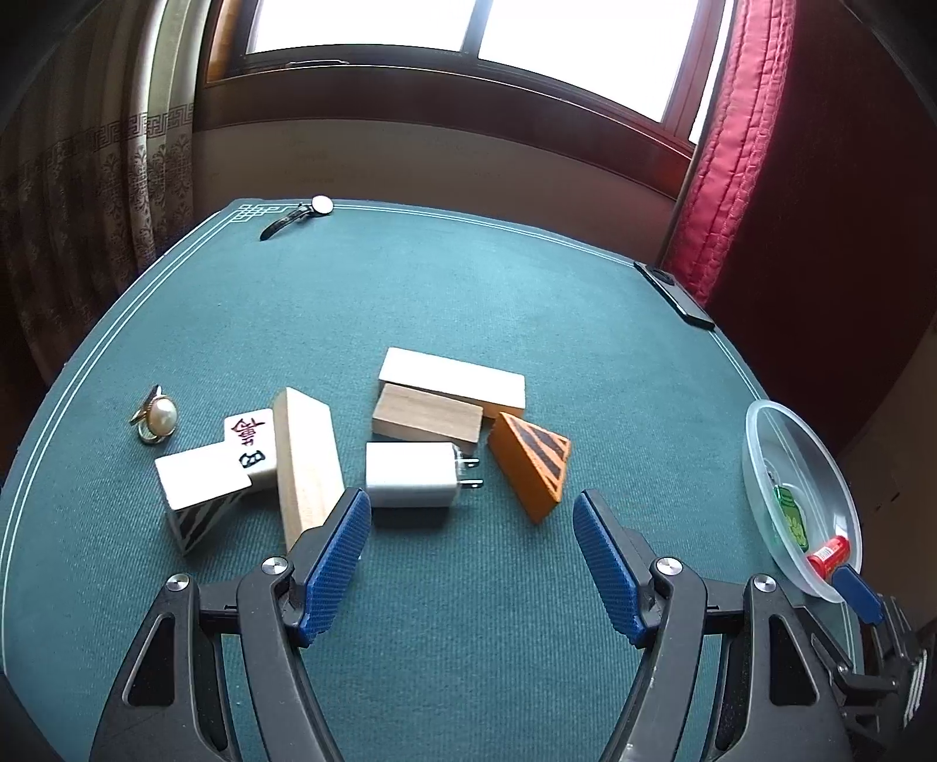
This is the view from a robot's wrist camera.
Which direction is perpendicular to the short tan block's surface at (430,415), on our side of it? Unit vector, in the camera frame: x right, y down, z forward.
(0.22, -0.67, -0.70)
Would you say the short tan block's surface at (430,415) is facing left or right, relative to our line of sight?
right
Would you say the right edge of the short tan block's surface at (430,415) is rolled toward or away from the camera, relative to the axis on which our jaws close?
away from the camera
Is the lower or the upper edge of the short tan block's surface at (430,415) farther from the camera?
the upper edge
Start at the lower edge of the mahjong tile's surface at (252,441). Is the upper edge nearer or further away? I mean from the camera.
further away
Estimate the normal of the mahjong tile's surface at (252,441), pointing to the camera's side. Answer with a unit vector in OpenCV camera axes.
(0.22, -0.70, -0.68)
